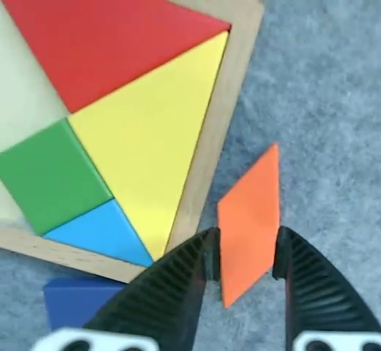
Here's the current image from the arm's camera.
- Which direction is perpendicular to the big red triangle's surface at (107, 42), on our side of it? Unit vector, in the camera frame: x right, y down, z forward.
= (-0.15, 0.18, -0.97)
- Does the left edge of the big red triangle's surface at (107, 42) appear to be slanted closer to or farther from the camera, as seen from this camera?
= Farther
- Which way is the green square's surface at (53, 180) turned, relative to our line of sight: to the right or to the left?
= Left
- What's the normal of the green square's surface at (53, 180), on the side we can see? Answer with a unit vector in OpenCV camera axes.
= (-0.16, 0.18, -0.97)
